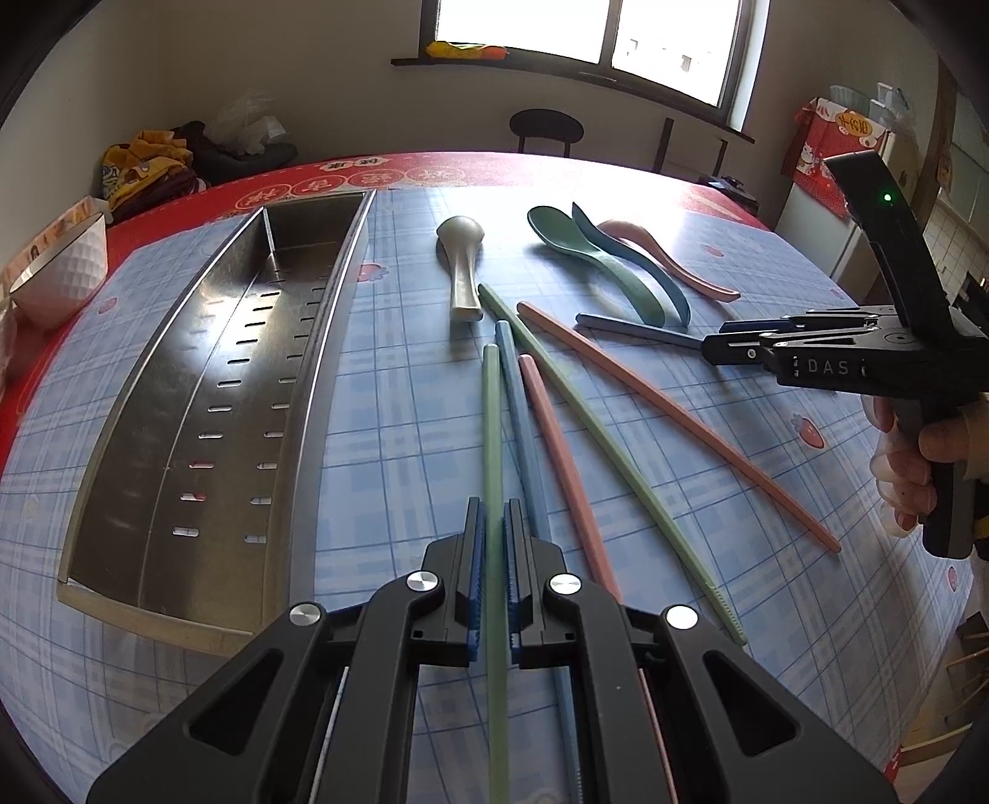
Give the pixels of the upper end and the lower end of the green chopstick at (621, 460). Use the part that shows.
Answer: (481, 284) and (743, 644)
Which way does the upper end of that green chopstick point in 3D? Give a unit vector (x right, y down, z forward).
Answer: (-0.45, -0.71, 0.54)
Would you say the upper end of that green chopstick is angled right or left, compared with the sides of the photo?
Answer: Left.
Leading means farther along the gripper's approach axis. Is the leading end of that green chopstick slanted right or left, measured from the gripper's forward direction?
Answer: Left.
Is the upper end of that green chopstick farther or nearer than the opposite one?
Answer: Farther.
